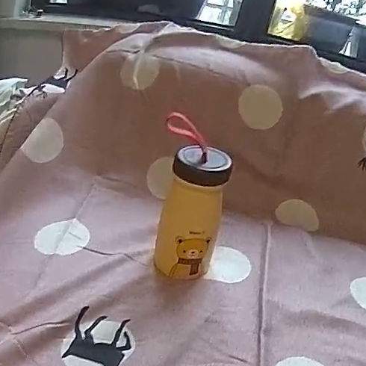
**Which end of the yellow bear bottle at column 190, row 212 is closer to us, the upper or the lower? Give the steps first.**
Ends: upper column 207, row 146; lower column 176, row 279
Axis, lower to upper (right, down, forward): [0.20, -0.90, -0.38]
Result: Upper.

